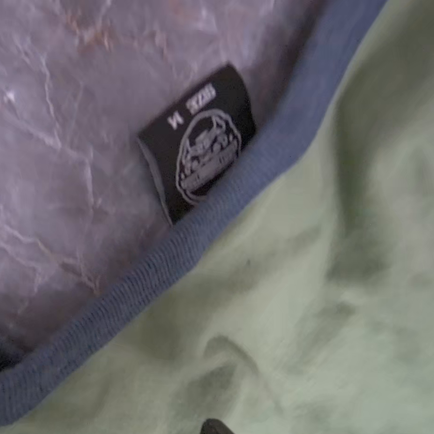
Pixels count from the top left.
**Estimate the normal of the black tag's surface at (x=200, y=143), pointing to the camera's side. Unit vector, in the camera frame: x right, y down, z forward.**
[0.60, 0.07, -0.80]

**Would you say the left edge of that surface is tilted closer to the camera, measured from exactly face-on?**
yes

